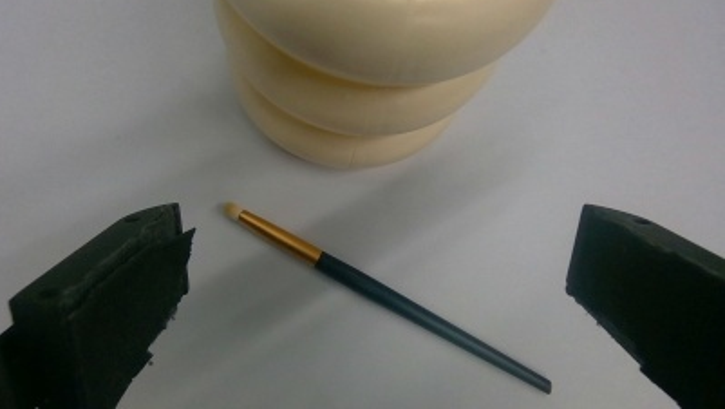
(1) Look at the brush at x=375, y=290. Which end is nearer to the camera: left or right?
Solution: The left end.
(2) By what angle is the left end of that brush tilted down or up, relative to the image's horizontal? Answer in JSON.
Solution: {"direction": "up", "degrees": 29}
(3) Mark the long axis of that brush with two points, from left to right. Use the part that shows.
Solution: x=225, y=206 and x=551, y=389
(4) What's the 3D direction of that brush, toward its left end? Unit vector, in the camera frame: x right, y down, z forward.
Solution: [-0.86, -0.49, -0.09]
